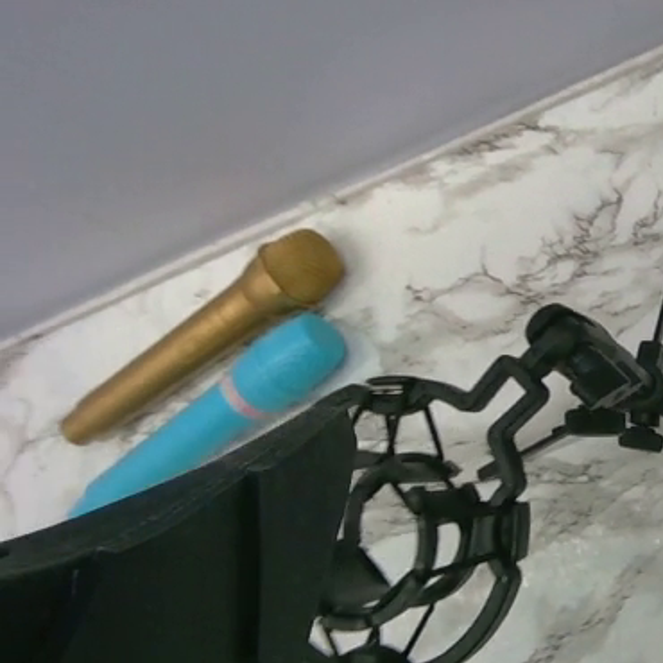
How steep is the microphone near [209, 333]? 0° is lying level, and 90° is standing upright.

6 deg

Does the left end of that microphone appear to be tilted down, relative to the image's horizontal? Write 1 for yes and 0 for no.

1

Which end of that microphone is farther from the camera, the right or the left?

Left

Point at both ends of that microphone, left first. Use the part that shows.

[67, 438] and [331, 244]

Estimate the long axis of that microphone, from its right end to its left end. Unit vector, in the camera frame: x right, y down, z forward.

x=-0.70, y=0.50, z=0.51

